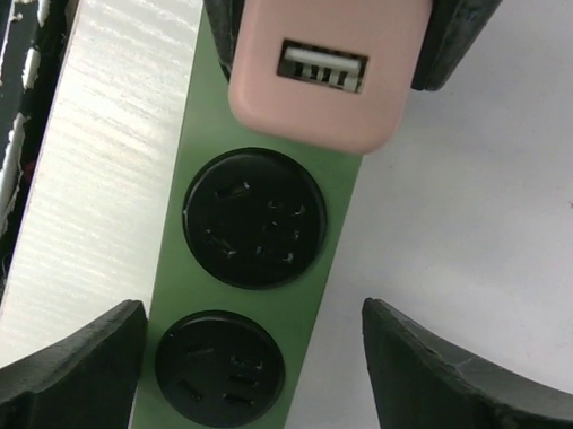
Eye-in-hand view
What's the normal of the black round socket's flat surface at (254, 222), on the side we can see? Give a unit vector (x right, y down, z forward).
(0.01, 0.24, -0.97)

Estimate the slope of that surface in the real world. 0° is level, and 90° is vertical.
1°

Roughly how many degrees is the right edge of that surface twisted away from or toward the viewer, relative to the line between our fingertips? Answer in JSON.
{"direction": "toward", "degrees": 3}

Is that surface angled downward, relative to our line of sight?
yep

